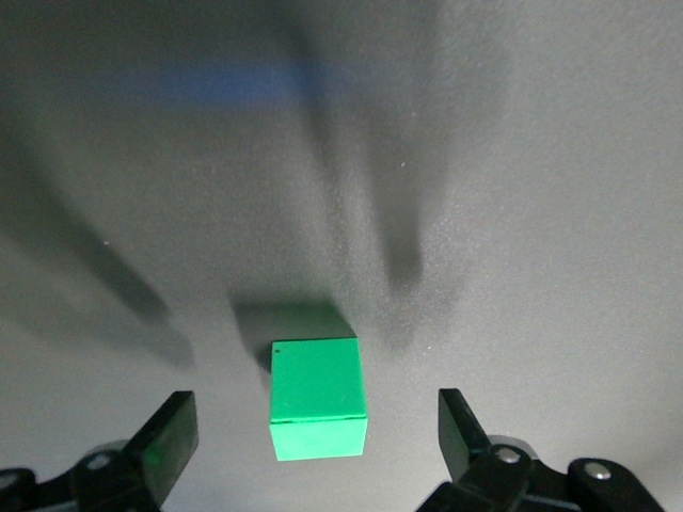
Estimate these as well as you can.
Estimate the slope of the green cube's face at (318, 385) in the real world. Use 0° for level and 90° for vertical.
87°
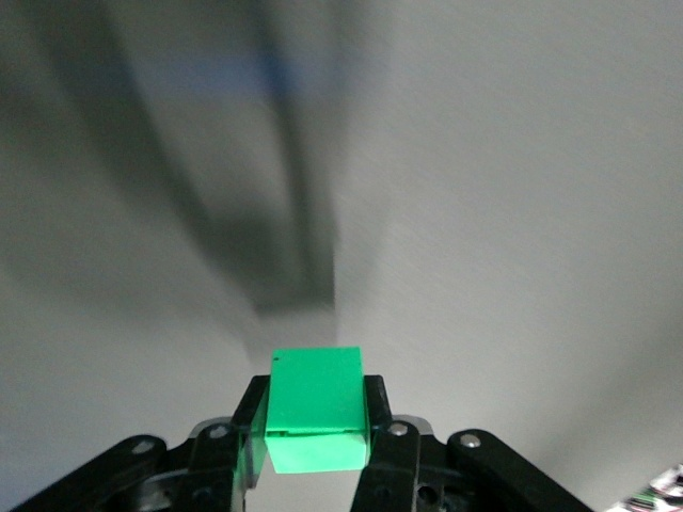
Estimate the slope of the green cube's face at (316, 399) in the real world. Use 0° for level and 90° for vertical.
86°
